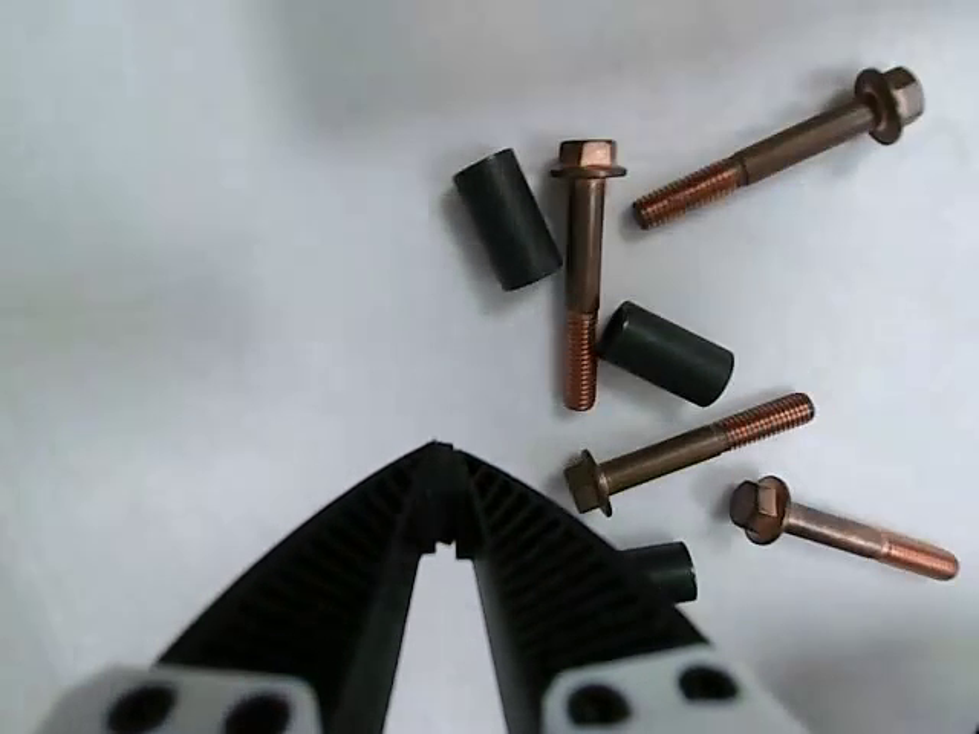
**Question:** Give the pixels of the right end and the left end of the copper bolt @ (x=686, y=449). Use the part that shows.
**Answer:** (x=812, y=403) and (x=570, y=492)

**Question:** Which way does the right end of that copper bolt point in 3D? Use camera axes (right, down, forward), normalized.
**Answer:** (0.94, -0.34, 0.05)

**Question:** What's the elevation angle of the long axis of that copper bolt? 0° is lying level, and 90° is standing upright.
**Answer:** 7 degrees

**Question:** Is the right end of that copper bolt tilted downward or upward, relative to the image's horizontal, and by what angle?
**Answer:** upward by 20 degrees

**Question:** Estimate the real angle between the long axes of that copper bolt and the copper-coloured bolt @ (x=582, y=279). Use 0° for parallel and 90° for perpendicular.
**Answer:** 72 degrees

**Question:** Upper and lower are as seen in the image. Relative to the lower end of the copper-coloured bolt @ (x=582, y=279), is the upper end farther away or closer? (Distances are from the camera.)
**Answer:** closer

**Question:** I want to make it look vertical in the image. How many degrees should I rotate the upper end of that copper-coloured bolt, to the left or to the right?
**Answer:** turn it to the left by 2 degrees

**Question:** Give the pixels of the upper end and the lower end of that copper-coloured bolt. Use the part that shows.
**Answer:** (x=588, y=140) and (x=578, y=410)

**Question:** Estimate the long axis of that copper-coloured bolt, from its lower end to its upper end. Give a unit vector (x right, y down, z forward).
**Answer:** (0.00, -0.96, -0.29)

